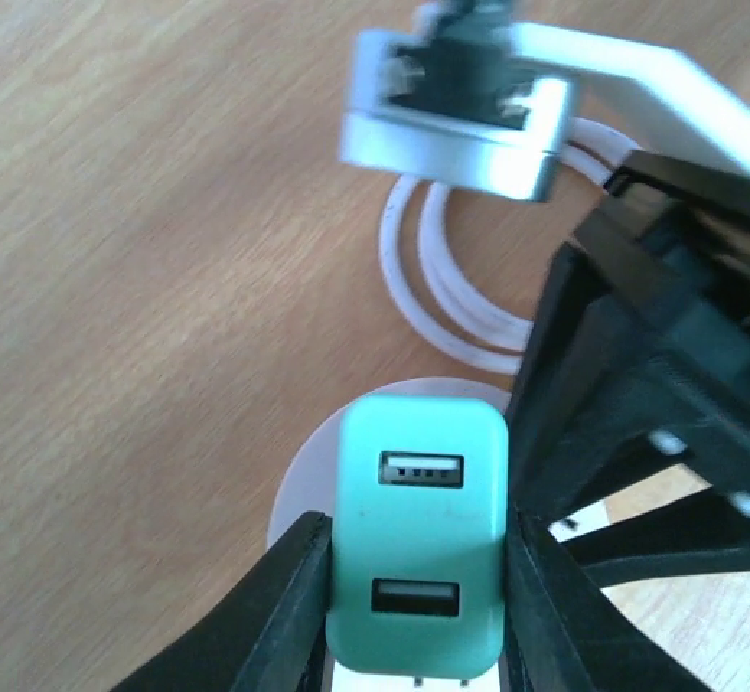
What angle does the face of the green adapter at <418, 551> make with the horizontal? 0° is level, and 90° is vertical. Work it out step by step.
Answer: Normal (right, down, forward): x=-0.09, y=-0.17, z=-0.98
Up: x=-0.09, y=-0.24, z=-0.97
Result: 4°
